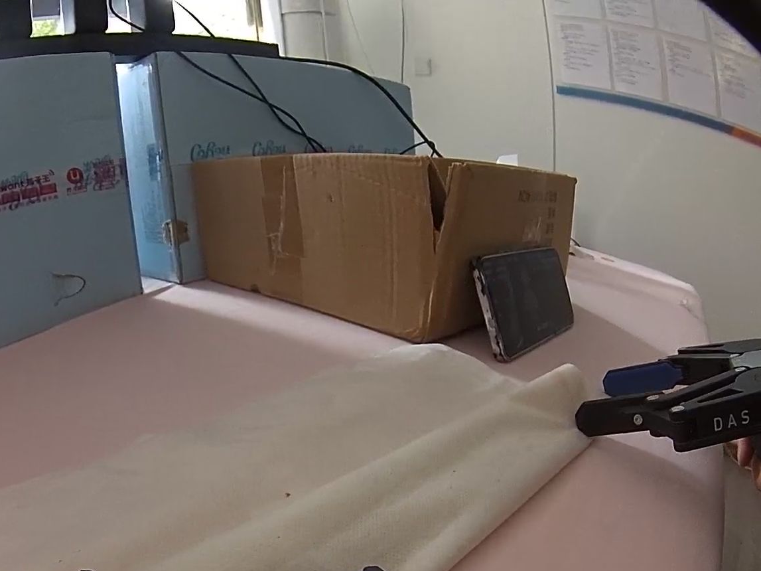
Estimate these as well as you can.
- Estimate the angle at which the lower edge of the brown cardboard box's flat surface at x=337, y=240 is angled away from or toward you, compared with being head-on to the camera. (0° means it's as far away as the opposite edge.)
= Away by 14 deg
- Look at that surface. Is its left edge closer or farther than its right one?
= Farther
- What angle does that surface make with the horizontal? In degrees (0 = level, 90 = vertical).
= 87 deg
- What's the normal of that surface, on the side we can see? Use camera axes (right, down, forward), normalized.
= x=-0.65, y=0.22, z=-0.73
